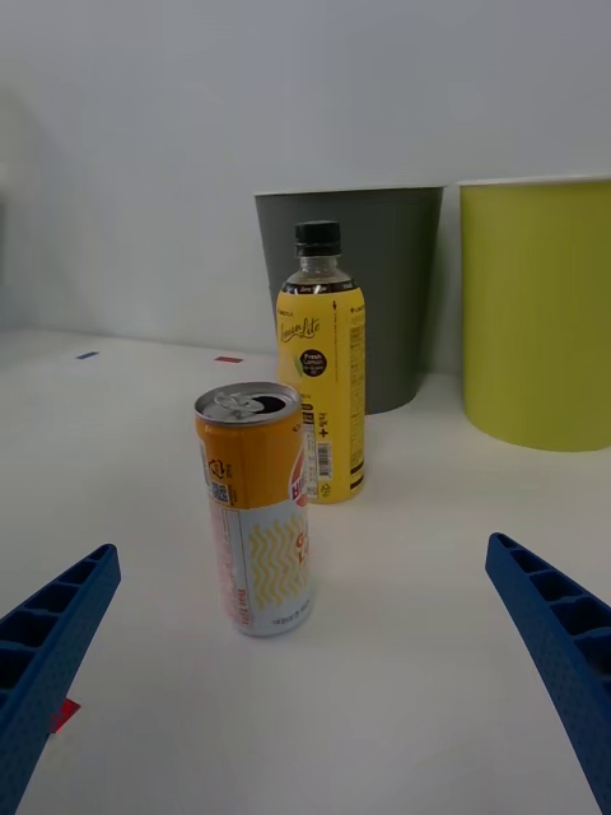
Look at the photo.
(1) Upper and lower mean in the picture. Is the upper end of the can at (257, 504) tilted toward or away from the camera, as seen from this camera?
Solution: Toward.
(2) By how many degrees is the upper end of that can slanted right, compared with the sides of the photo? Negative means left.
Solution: -5
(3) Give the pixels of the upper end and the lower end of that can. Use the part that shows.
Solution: (247, 382) and (269, 635)
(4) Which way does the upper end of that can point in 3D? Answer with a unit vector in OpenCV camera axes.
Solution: [-0.04, -0.93, -0.38]
